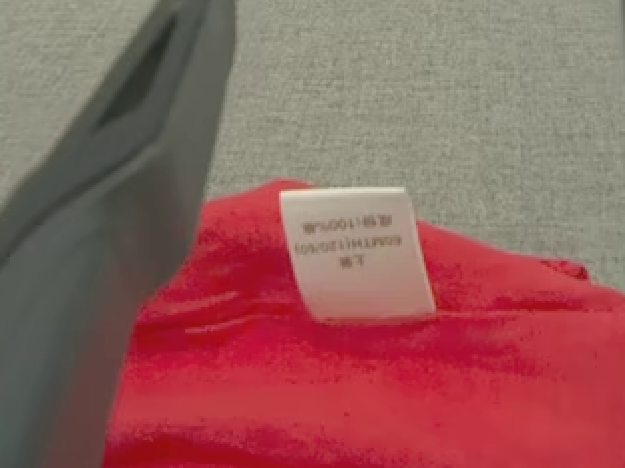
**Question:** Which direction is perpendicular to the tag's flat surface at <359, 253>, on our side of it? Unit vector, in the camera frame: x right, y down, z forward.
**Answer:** (-0.15, 0.66, -0.73)

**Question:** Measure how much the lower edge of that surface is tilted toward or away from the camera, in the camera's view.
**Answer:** Away by 43 degrees

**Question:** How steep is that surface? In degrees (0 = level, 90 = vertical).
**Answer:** 86 degrees

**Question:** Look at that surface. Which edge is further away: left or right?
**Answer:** Left

